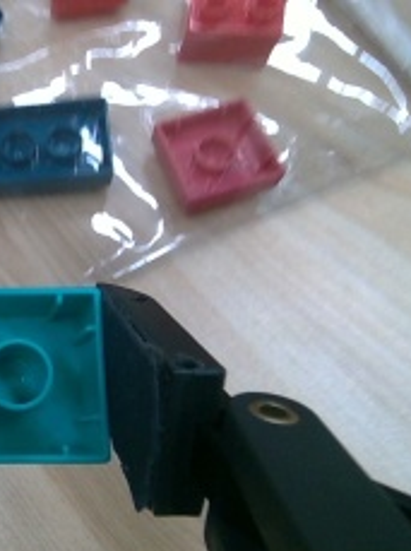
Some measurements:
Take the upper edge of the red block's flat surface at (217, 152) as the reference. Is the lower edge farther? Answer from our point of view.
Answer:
Nope
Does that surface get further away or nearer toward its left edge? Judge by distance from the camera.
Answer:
Nearer
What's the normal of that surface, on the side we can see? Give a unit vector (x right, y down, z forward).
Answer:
(0.21, -0.25, -0.94)
